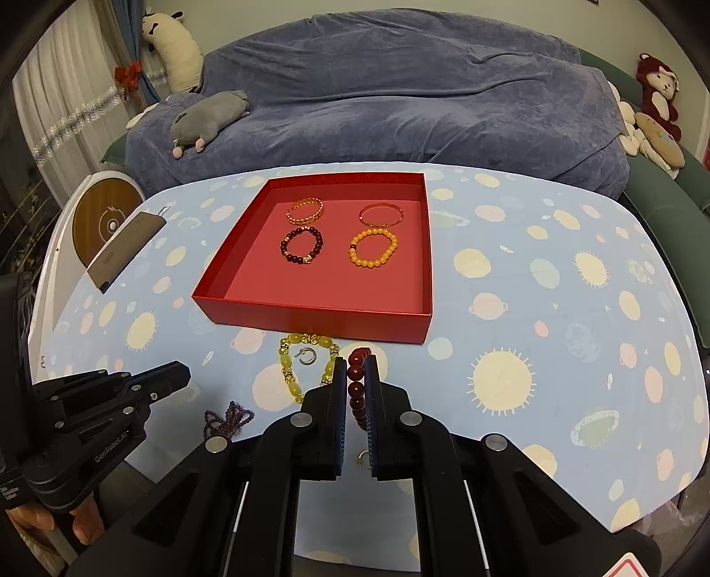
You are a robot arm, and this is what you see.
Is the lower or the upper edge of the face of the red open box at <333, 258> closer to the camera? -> Lower
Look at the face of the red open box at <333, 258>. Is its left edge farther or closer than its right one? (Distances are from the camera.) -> Farther
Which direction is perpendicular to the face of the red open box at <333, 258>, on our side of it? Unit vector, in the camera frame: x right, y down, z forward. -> (-0.11, -0.62, -0.78)
